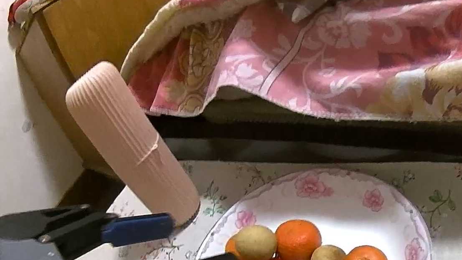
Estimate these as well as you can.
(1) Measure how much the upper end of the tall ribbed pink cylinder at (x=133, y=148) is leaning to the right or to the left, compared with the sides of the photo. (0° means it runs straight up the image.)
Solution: To the left by 38 degrees.
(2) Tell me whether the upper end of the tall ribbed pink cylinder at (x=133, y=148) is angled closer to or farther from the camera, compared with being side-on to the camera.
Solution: Closer to the camera.
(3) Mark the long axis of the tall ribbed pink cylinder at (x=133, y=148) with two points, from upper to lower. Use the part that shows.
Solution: (x=82, y=76) and (x=191, y=217)
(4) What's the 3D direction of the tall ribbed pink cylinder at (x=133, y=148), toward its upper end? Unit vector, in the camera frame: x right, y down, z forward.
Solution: [-0.44, -0.76, -0.48]
